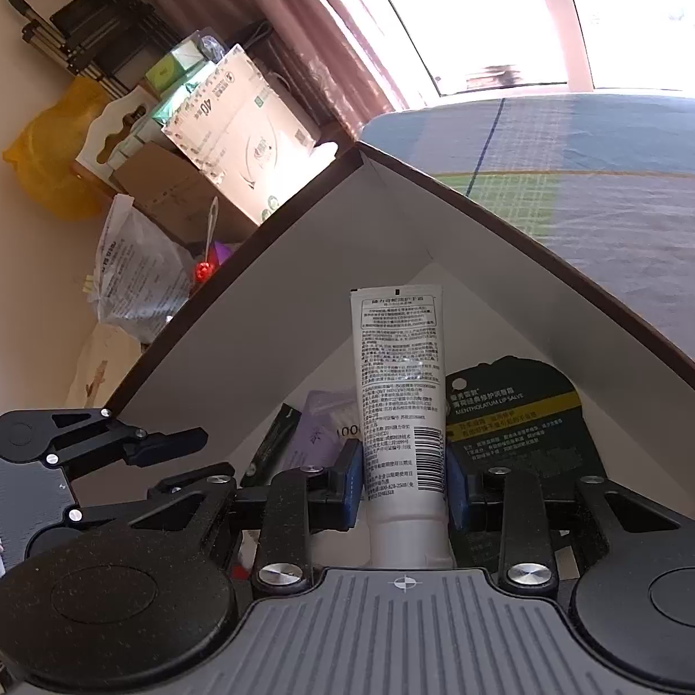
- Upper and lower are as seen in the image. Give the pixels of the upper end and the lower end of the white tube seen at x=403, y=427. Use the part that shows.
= x=397, y=285 and x=409, y=569
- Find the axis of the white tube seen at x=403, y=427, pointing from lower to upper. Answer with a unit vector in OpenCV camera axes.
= (-0.01, -0.96, 0.27)
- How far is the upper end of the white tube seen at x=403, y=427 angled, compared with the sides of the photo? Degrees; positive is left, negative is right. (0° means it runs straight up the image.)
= 2
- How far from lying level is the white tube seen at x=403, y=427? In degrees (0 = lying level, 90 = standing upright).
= 11 deg
